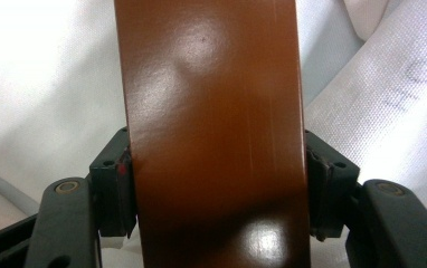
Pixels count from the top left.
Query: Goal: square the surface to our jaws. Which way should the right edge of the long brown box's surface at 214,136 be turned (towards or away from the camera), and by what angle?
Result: turn it 3° away from the camera
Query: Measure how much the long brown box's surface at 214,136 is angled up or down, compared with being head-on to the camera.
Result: 5° down
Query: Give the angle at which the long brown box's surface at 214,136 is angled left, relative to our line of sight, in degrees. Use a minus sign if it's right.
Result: -3
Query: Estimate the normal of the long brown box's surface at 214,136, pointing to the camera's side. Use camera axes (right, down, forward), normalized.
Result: x=0.05, y=0.07, z=-1.00
